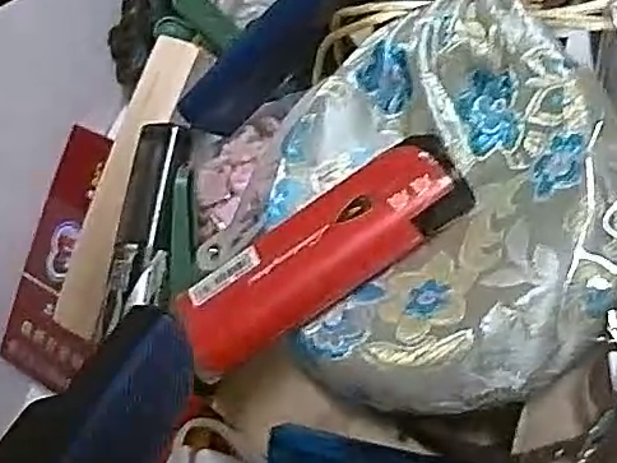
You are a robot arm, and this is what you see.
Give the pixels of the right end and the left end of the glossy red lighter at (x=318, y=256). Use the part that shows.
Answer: (x=453, y=159) and (x=184, y=351)
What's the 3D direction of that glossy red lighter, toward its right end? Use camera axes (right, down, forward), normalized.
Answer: [0.81, -0.58, -0.11]
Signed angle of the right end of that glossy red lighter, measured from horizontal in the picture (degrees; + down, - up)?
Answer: -35
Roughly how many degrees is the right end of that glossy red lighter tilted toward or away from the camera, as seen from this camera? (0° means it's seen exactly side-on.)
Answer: toward the camera by 7°
